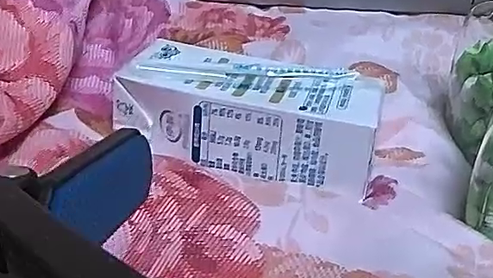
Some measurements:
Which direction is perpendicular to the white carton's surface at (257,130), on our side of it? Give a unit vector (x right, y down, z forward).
(-0.25, 0.37, -0.89)
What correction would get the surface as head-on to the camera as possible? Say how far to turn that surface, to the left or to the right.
turn it 15 degrees to the right
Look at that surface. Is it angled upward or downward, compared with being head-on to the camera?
downward
